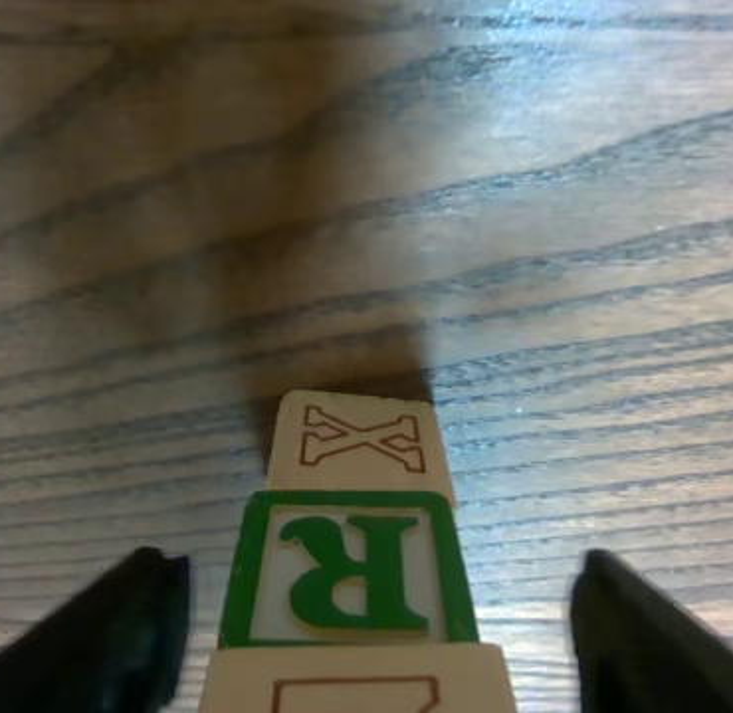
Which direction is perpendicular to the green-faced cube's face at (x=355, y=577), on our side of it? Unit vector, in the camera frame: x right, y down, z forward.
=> [0.03, -0.89, -0.45]
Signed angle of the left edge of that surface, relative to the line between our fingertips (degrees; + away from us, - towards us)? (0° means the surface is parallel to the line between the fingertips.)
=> -1
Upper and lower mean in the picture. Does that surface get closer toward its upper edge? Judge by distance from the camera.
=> no
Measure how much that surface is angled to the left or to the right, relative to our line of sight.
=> 2 degrees to the right
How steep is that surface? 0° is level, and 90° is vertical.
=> 89 degrees
